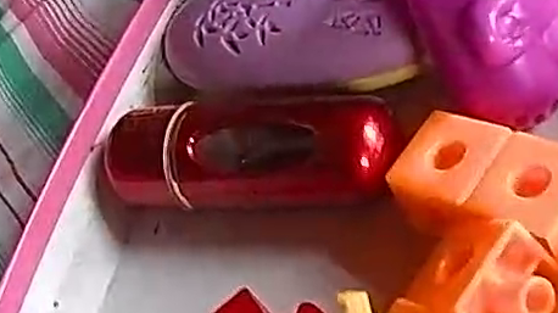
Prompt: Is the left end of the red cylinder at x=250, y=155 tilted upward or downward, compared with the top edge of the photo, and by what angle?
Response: 2° downward.

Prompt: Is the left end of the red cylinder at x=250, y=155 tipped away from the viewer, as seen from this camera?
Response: Yes.

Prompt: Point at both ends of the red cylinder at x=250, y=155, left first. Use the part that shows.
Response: x=99, y=160 and x=402, y=152

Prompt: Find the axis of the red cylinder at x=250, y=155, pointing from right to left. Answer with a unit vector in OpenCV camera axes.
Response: [-0.93, 0.02, 0.38]

